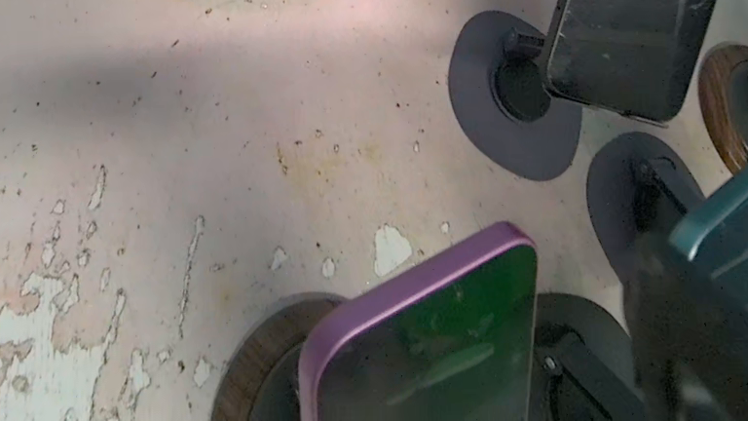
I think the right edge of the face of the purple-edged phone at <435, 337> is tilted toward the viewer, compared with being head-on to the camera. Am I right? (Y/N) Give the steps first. Normal (right, down, forward): x=0.54, y=0.54, z=-0.65
Result: N
